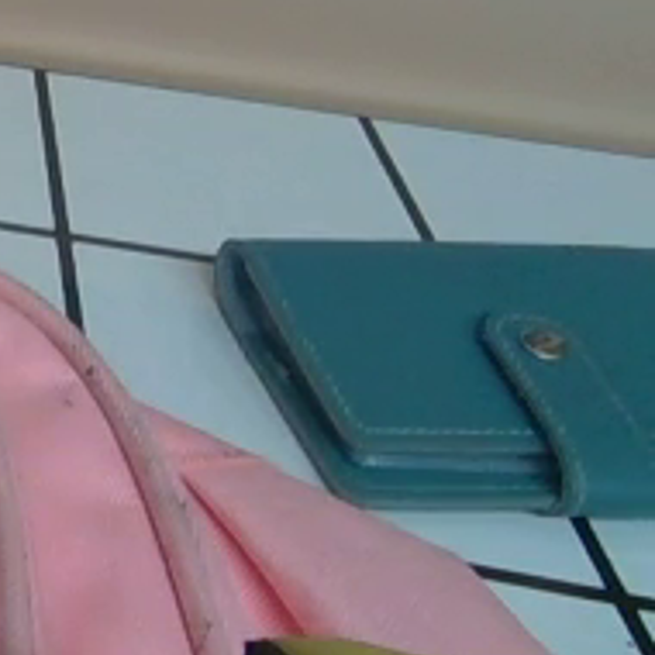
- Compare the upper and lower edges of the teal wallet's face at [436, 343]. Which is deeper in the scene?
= upper
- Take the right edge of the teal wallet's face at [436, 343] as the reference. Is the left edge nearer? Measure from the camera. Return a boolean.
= true
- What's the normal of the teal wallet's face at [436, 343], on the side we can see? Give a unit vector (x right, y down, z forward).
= [0.33, -0.75, -0.57]
